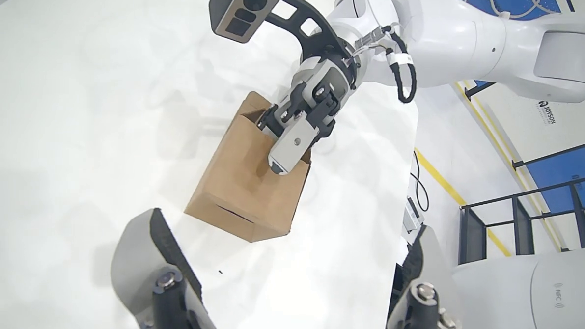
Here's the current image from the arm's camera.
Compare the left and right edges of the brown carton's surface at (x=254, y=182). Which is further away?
The right edge

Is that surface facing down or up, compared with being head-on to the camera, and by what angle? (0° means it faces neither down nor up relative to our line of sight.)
Up by 15°

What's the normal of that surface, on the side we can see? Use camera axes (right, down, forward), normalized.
(0.54, -0.29, -0.79)

